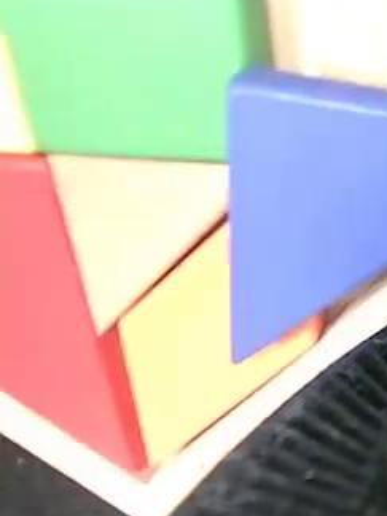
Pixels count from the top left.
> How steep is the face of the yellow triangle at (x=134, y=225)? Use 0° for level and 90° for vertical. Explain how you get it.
Normal (right, down, forward): (-0.38, 0.48, -0.79)
Up: (-0.37, 0.49, -0.79)
Result: 1°
